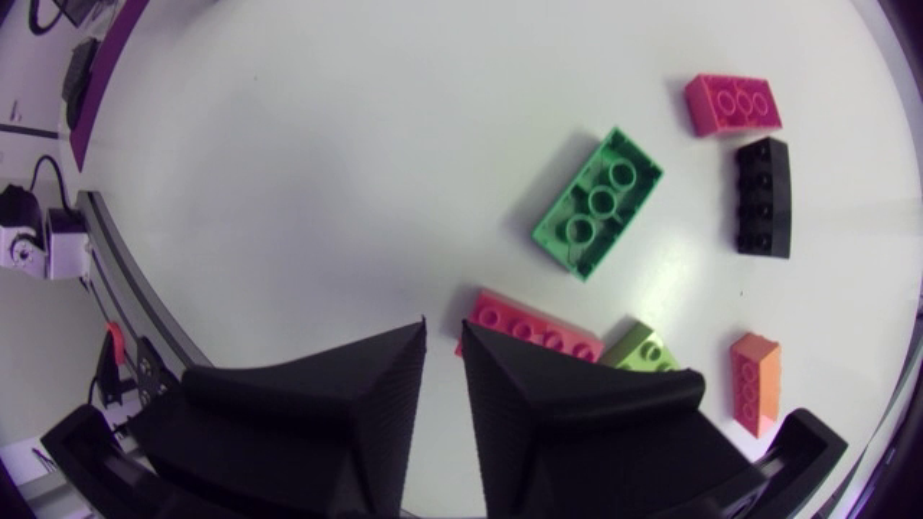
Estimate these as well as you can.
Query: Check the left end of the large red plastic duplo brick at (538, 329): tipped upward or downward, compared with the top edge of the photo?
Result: up
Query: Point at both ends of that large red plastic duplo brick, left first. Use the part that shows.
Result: (474, 304) and (602, 352)
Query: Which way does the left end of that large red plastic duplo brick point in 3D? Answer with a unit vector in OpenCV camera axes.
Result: (-0.93, -0.37, 0.09)
